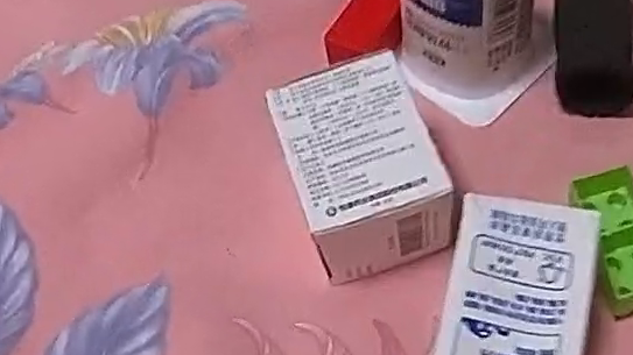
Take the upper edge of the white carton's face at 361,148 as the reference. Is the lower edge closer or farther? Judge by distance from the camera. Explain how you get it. Normal (right, down, forward): (-0.16, -0.47, -0.87)
Result: closer
